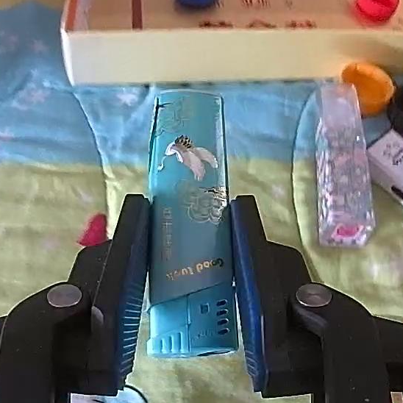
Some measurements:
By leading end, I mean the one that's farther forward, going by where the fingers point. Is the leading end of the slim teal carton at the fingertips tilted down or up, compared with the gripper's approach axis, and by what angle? up by 37°
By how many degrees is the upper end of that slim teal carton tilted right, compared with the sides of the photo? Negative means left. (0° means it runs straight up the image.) -2
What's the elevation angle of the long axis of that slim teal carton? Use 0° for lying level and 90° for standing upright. 10°
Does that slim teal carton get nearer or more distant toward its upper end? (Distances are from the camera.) more distant
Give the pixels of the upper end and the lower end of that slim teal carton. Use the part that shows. x=184, y=90 and x=194, y=356
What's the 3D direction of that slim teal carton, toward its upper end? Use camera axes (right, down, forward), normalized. (-0.05, -0.92, 0.39)
